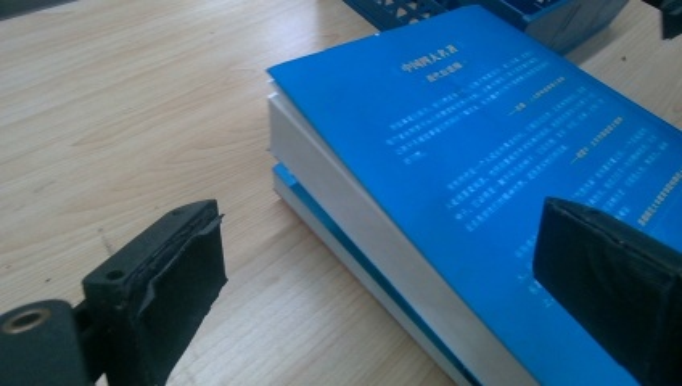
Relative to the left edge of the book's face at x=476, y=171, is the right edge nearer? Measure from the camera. No.
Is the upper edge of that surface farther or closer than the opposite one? Farther.
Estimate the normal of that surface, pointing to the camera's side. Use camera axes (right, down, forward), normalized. x=0.12, y=-0.51, z=-0.85
